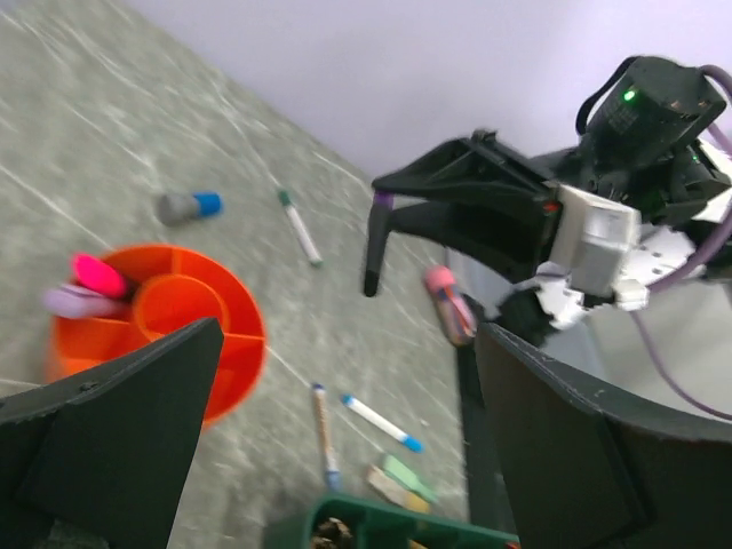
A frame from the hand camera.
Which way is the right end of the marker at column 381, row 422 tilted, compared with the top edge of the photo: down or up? Down
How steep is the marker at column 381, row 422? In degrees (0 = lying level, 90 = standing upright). 0°
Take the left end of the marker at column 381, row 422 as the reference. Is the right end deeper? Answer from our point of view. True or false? True
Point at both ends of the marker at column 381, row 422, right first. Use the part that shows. column 422, row 450 and column 343, row 396
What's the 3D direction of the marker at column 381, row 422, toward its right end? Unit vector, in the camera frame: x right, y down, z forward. (0.75, 0.60, 0.29)
